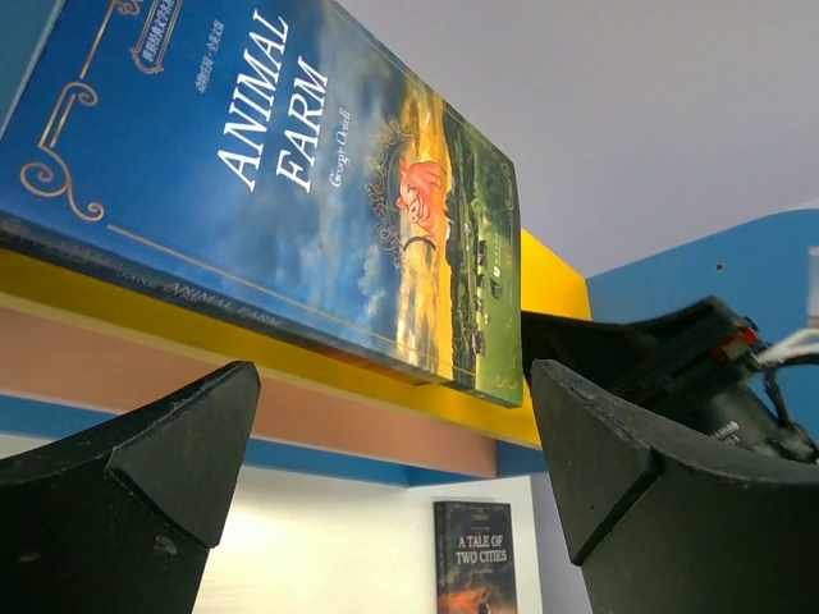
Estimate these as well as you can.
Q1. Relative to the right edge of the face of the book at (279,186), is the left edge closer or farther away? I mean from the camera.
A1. closer

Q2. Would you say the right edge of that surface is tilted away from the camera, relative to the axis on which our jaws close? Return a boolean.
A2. true

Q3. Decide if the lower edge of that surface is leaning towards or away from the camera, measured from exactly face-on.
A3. towards

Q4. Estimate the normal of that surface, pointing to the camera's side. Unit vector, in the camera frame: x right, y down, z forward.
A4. (0.69, -0.18, -0.70)

